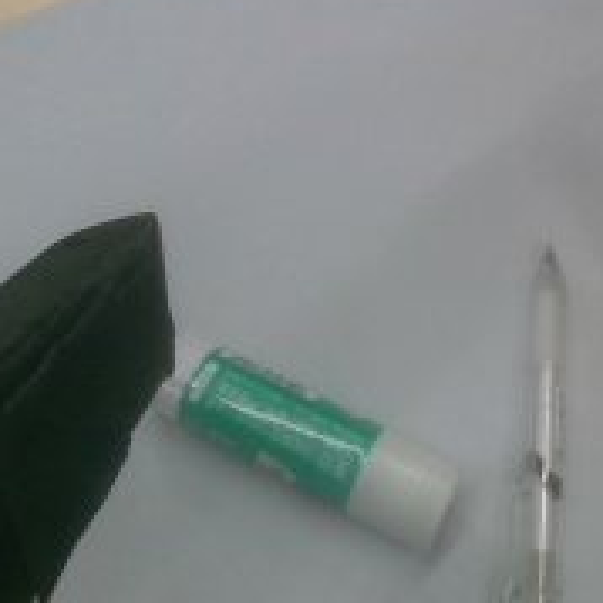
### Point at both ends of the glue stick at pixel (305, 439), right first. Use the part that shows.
(446, 513) and (166, 365)

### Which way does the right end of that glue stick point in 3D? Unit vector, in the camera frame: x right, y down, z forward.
[0.86, 0.42, -0.29]

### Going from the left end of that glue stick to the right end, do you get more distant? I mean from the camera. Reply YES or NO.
NO

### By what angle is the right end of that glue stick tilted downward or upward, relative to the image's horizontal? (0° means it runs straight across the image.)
28° down.

